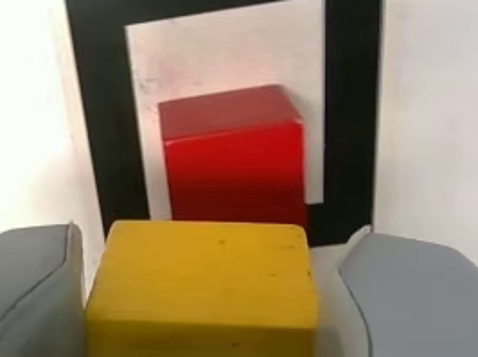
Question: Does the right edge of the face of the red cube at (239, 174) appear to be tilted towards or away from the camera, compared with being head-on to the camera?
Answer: Away.

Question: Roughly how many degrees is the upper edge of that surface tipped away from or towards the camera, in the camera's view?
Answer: Towards by 22°.

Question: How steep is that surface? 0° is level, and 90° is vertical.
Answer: 1°.

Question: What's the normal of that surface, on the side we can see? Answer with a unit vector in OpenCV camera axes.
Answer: x=0.14, y=0.38, z=-0.92

